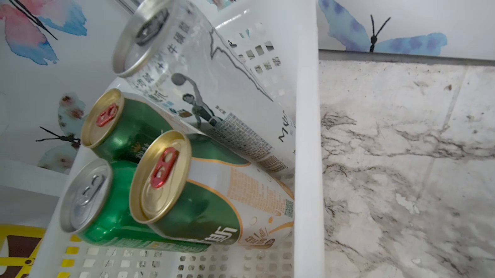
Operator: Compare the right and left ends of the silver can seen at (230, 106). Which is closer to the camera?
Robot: the left end
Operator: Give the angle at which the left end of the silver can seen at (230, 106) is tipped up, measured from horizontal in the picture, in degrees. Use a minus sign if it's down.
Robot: 40
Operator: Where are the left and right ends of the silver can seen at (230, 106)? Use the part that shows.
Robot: (128, 22) and (298, 163)
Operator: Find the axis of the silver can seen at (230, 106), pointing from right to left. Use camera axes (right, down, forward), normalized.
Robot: [-0.70, -0.48, -0.53]
